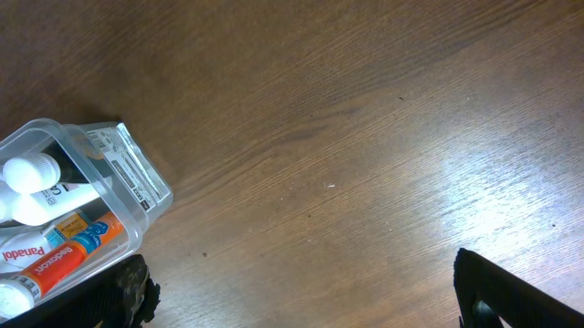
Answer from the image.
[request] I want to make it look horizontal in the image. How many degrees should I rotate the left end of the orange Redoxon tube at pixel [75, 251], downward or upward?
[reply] Turn it up by 36 deg.
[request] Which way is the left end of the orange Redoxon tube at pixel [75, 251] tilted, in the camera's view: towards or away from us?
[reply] Towards.
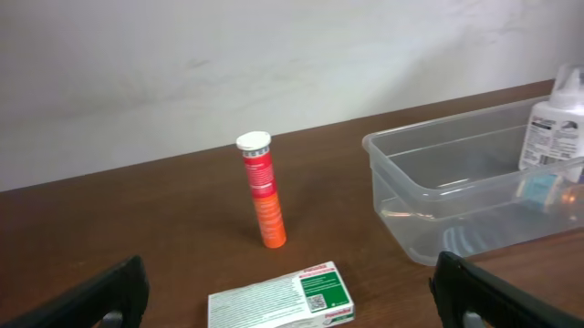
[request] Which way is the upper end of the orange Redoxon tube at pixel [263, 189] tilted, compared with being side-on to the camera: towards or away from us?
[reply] Towards.
